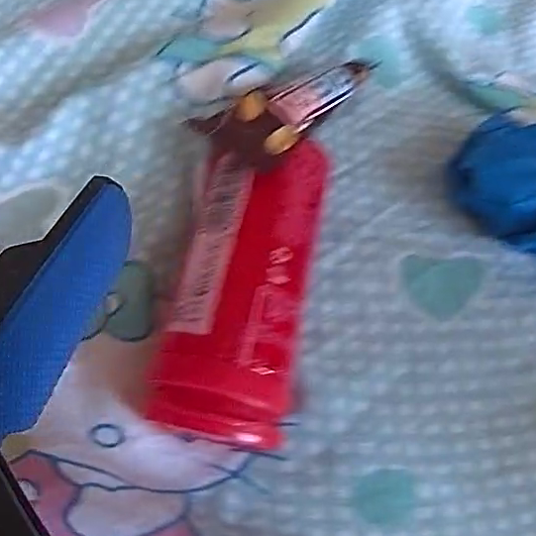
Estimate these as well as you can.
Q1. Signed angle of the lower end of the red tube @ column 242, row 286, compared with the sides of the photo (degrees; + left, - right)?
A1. 13

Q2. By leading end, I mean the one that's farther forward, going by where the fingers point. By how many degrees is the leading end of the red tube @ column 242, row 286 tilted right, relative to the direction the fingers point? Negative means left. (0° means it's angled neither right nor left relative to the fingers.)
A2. 7

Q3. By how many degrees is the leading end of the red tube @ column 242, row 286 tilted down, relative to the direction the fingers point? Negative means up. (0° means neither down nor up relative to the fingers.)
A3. -25

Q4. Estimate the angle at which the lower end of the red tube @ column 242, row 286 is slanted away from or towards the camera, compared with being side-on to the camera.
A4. 24° towards

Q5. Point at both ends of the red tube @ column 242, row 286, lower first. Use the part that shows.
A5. column 208, row 439 and column 281, row 132

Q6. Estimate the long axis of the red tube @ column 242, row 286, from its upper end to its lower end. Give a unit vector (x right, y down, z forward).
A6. (-0.20, 0.89, -0.41)

